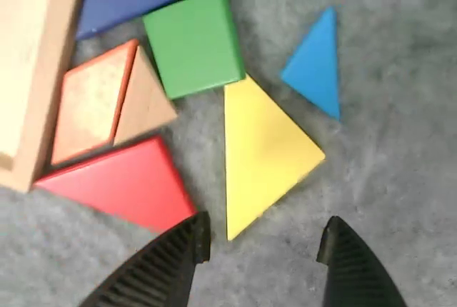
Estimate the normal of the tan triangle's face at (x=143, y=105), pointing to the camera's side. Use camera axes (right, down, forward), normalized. (0.04, 0.41, -0.91)
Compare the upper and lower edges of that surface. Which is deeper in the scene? the lower edge
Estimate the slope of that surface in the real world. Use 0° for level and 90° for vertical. 4°
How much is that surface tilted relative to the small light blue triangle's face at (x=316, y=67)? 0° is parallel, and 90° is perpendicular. 6°
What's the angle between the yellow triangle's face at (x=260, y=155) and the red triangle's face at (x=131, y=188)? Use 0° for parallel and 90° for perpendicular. 3°
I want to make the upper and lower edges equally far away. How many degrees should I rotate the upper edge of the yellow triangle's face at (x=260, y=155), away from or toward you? turn it 19° away from me
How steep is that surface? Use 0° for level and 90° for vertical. 3°
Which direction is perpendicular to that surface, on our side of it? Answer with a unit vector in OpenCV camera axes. (-0.05, 0.31, -0.95)
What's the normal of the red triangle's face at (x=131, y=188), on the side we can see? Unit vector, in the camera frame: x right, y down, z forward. (-0.01, 0.35, -0.94)
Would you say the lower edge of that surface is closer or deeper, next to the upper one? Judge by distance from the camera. deeper
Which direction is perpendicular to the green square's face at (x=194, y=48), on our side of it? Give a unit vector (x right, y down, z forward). (-0.16, 0.30, -0.94)
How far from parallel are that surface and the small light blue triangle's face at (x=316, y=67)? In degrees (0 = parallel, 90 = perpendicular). 8°
